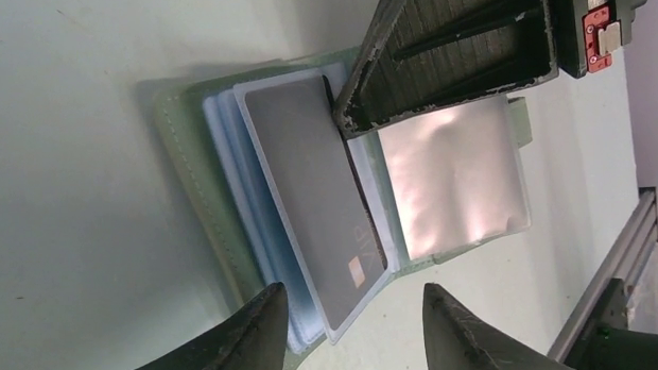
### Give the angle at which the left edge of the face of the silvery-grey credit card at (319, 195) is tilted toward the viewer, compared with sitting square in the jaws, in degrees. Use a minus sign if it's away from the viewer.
54

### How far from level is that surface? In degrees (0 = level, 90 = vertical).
11 degrees.

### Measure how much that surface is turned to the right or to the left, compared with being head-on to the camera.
To the right by 50 degrees.

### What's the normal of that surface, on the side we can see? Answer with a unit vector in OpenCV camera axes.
x=0.77, y=-0.17, z=-0.61

